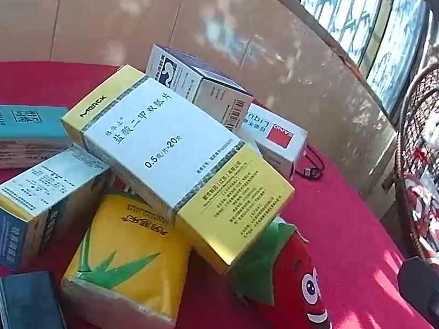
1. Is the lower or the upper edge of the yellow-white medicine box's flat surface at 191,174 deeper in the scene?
Upper.
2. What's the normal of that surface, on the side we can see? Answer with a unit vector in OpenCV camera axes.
[0.17, -0.49, -0.86]
